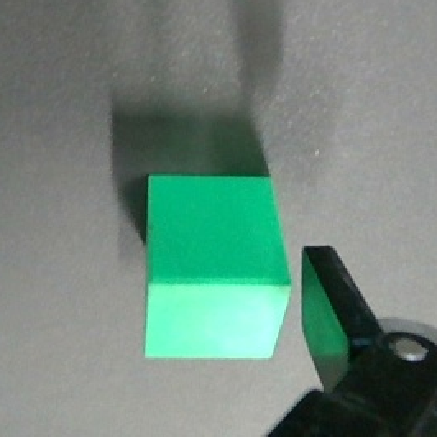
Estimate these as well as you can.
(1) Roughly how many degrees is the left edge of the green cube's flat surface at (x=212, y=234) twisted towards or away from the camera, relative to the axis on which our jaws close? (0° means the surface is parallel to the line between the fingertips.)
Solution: 2° towards the camera.
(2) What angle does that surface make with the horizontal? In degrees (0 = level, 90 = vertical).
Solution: 89°.
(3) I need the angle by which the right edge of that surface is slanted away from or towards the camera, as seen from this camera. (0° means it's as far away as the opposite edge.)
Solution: 5° away from the camera.
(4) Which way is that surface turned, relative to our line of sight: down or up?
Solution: Up.
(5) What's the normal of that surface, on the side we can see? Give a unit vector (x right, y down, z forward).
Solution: x=0.08, y=-0.63, z=-0.77
